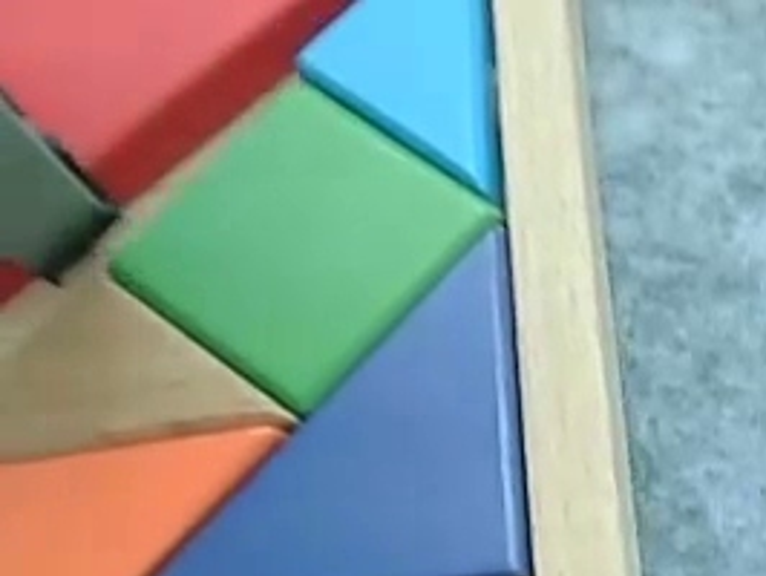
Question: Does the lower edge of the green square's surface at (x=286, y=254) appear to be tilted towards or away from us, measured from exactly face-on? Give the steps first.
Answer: Normal (right, down, forward): [-0.39, -0.51, -0.77]
Result: towards

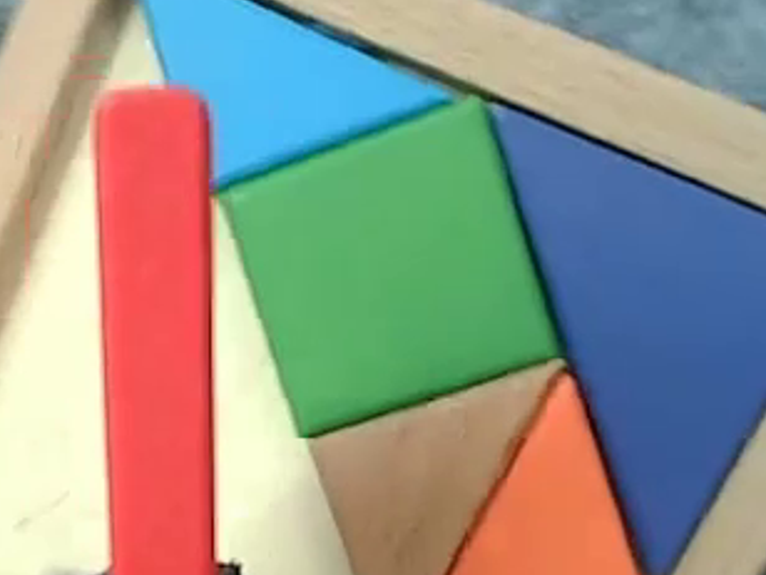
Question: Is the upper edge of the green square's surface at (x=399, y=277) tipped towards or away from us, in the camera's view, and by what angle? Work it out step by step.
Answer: Normal (right, down, forward): [0.05, 0.09, -0.99]
Result: 5° towards

